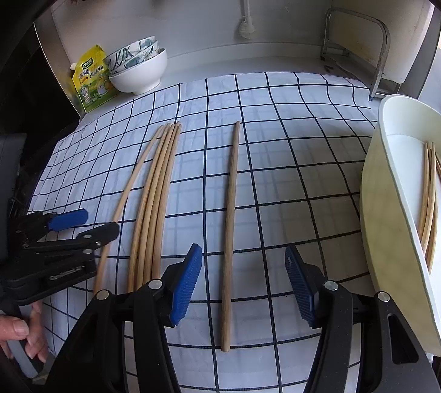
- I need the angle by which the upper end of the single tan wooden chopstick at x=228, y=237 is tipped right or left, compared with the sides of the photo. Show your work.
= Ends: upper x=236, y=121; lower x=224, y=351
Result: 3° right
